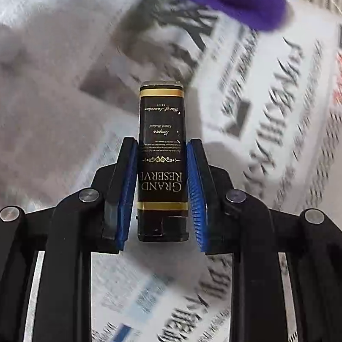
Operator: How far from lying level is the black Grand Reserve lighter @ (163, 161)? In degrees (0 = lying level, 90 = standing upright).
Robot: 1 deg
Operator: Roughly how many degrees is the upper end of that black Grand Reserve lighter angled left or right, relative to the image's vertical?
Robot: Left by 1 deg
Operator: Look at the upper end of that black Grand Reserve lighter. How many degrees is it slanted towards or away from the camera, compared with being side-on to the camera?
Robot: Away from the camera by 9 deg
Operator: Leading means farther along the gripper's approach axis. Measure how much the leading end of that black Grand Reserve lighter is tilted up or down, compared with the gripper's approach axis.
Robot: Up by 49 deg
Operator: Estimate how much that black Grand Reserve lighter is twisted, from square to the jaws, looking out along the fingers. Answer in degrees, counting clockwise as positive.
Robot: -2
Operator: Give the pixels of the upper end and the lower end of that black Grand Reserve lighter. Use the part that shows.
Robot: (161, 81) and (165, 241)
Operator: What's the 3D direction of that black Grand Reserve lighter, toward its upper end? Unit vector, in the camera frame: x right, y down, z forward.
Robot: [-0.03, -0.99, 0.11]
